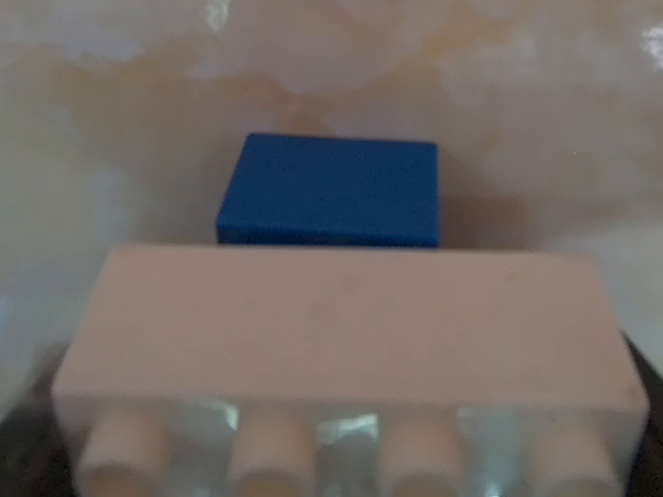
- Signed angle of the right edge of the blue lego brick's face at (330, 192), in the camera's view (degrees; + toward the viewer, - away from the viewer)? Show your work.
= Normal (right, down, forward): x=-0.01, y=-0.68, z=-0.73
Result: 1
